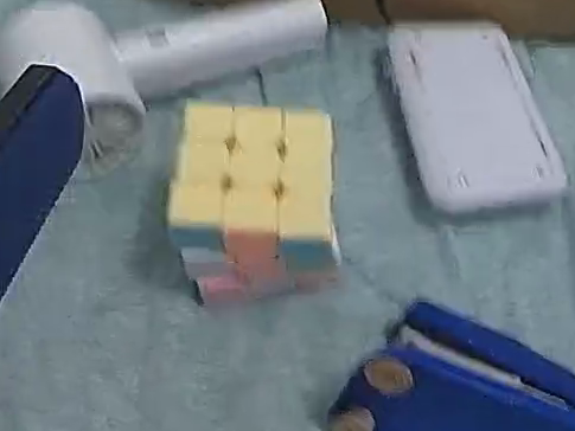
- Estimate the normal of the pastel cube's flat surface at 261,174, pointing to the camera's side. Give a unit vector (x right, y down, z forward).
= [0.06, -0.50, -0.86]
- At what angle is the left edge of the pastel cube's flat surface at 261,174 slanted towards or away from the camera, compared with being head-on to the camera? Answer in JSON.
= {"direction": "towards", "degrees": 2}
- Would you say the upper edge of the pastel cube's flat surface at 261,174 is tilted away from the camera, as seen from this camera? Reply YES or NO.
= YES
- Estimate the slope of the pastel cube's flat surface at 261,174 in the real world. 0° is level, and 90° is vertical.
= 1°.
